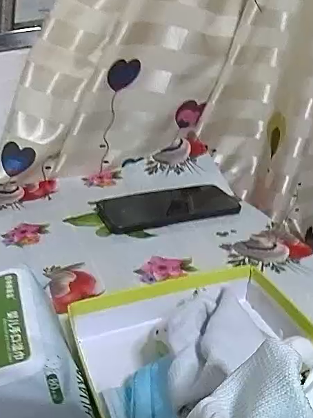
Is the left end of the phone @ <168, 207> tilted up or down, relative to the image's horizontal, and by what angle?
Down by 9 deg
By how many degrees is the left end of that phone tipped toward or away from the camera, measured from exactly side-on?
Toward by 23 deg
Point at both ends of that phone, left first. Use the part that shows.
<98, 219> and <239, 197>
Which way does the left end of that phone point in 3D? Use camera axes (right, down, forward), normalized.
[-0.93, 0.13, -0.35]
